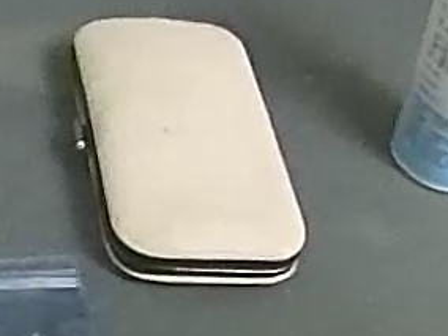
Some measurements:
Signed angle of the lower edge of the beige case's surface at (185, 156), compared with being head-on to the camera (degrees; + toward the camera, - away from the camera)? 46
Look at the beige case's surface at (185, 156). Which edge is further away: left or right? right
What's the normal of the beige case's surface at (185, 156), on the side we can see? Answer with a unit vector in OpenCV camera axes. [0.24, -0.70, -0.67]
